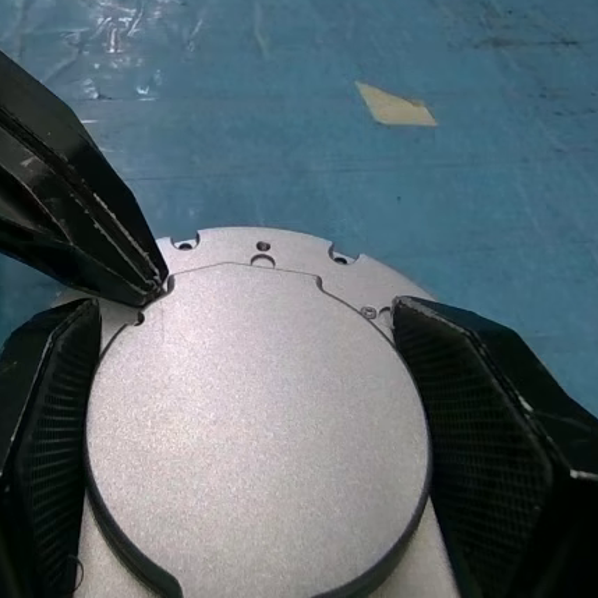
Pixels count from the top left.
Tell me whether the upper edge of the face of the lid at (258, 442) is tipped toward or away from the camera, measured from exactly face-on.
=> away
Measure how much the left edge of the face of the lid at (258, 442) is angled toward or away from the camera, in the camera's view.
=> toward by 7°
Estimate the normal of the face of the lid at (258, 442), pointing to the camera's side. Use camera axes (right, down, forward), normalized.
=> (0.16, -0.63, -0.76)
